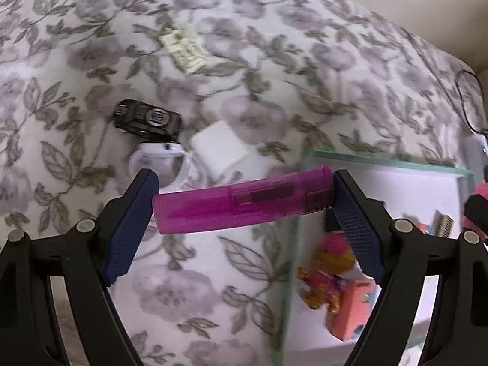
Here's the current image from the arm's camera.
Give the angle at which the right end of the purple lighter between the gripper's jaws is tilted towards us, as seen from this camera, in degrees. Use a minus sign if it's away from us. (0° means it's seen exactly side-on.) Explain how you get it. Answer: Ends: right <335, 184>; left <153, 218>
Axis, left to right (right, down, forward): x=0.98, y=-0.19, z=-0.01
Result: 1
